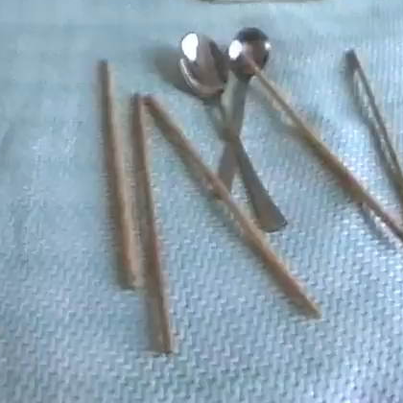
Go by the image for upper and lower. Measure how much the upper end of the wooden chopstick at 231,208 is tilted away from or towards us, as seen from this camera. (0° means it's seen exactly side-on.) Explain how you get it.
Ends: upper 147,96; lower 318,317
Axis, lower to upper (right, down, forward): (-0.47, -0.68, 0.56)
Result: away by 34 deg

